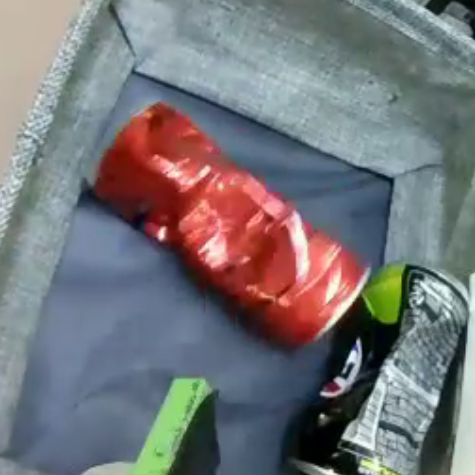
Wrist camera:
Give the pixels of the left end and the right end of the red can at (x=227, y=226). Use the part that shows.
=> (x=118, y=133) and (x=338, y=318)
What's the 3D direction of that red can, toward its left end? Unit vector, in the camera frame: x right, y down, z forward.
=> x=-0.77, y=-0.64, z=-0.03
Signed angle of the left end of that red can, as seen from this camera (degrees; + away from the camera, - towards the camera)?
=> 0
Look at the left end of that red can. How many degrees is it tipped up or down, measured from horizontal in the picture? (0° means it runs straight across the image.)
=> 40° up.
